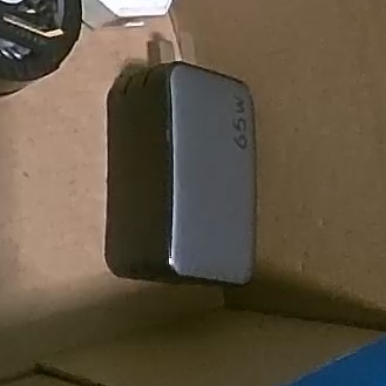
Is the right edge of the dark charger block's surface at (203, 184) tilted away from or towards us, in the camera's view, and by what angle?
Away from us by 41 deg.
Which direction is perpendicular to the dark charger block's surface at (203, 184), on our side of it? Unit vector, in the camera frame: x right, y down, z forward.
x=0.64, y=-0.08, z=-0.76
